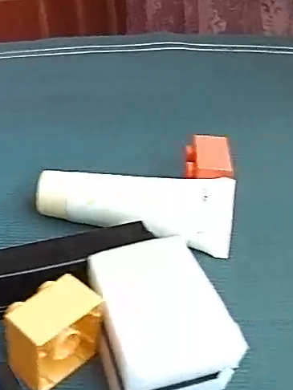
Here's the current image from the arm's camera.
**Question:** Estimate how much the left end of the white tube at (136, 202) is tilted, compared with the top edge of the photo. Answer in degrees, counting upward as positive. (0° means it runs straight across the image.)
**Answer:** 8

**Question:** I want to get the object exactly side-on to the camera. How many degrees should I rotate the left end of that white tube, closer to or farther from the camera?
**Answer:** turn it closer to the camera by 1°

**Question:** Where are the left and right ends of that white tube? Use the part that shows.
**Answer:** (36, 189) and (233, 217)

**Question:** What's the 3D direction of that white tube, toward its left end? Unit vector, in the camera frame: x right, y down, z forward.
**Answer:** [-0.99, -0.11, 0.00]

